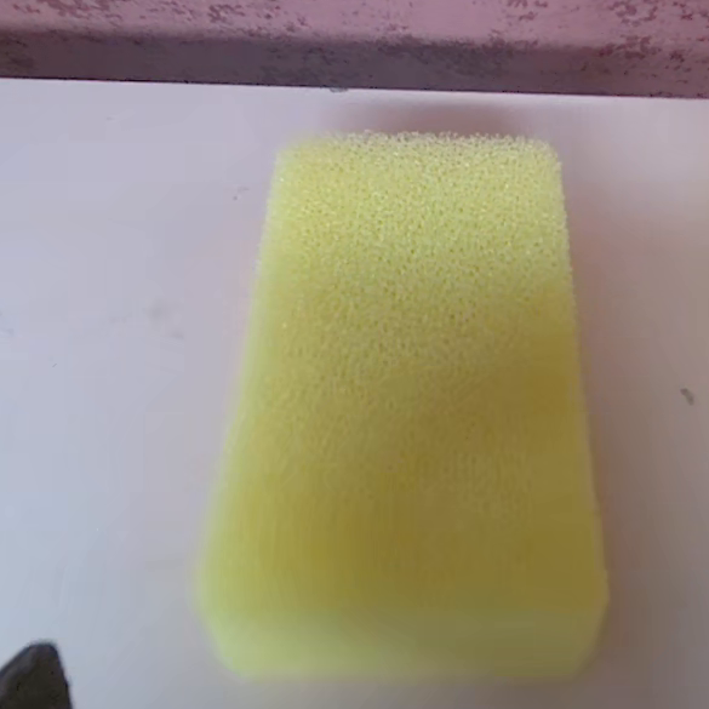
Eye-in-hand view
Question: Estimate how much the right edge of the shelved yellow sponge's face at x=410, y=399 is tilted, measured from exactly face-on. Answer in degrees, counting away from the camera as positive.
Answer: -1

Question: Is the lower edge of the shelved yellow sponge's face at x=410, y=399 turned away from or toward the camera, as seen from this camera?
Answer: Toward the camera

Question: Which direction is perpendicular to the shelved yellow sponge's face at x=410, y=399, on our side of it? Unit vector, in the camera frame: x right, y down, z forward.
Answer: [-0.06, -0.58, -0.81]

